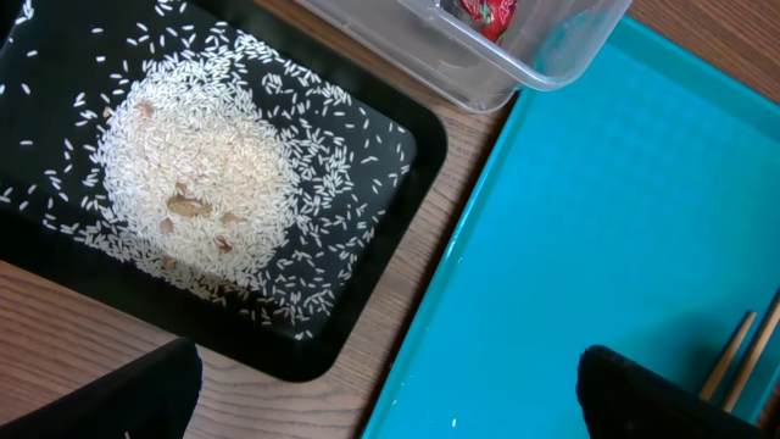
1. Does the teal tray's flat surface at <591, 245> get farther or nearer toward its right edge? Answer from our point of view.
farther
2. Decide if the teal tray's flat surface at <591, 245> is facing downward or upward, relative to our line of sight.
down
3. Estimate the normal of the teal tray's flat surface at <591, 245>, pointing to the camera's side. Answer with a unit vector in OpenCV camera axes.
[0.13, 0.12, -0.98]
